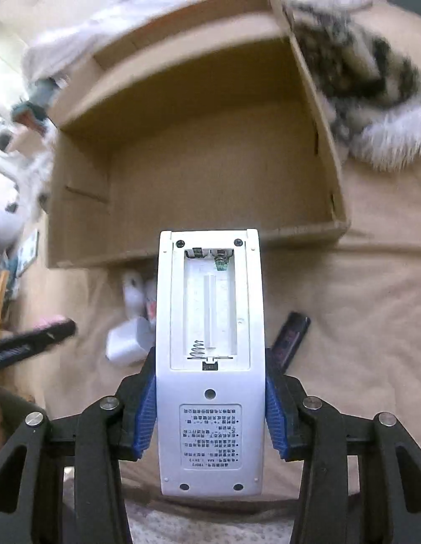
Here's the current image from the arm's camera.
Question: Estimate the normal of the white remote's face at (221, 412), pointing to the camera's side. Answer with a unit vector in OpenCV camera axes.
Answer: (-0.05, -0.33, -0.94)

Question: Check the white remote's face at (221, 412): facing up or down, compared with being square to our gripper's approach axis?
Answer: up

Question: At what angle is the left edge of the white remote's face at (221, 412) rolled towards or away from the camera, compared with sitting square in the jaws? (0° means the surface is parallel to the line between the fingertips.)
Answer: away by 2°

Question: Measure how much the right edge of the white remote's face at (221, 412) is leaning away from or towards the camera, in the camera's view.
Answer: 0°

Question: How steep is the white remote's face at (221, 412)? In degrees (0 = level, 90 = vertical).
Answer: 20°

